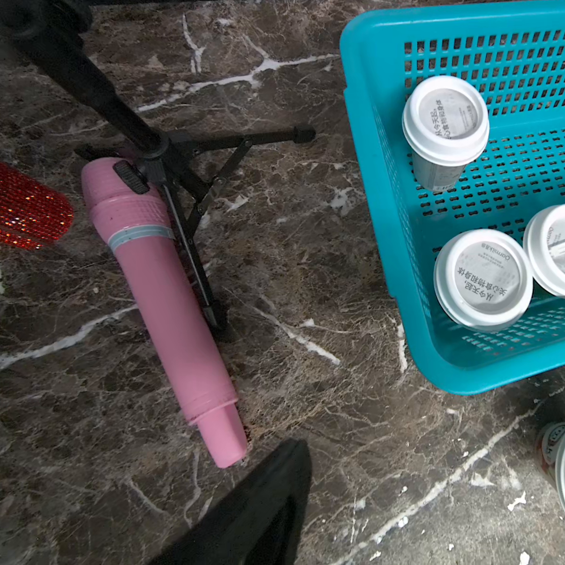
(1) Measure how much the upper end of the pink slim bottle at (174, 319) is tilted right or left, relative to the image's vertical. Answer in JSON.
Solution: {"direction": "left", "degrees": 24}
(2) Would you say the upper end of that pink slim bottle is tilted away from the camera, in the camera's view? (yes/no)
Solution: yes
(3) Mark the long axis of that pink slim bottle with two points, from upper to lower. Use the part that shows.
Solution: (101, 158) and (237, 460)
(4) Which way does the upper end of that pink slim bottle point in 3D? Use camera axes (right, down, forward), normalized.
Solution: x=-0.40, y=-0.88, z=0.26
